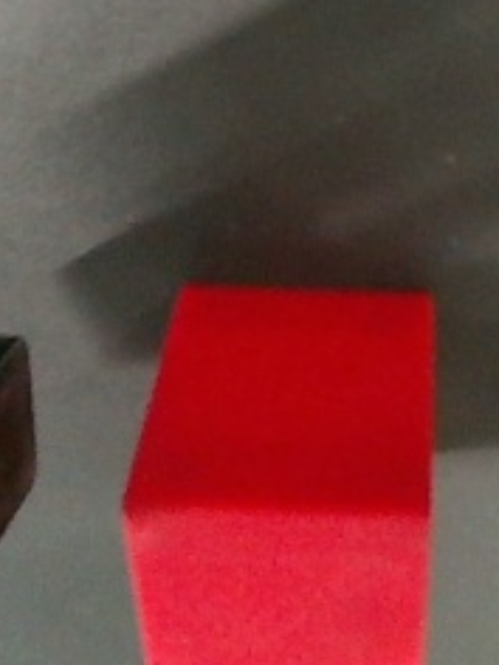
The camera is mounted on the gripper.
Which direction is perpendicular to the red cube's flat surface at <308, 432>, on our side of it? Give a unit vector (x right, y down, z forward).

[-0.05, -0.69, -0.73]

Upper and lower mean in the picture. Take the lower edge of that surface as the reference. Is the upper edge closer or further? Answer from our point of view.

Further.

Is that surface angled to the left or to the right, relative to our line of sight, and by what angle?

Left by 2°.

